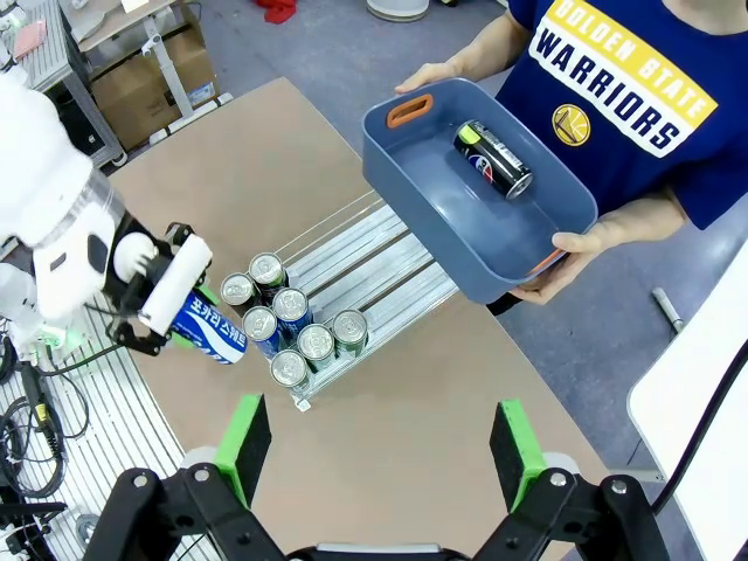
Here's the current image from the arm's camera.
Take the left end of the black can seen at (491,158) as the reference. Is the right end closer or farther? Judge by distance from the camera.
closer
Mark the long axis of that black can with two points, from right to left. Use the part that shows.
(523,190) and (459,127)
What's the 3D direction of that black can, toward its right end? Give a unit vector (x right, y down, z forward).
x=0.59, y=0.75, z=-0.29
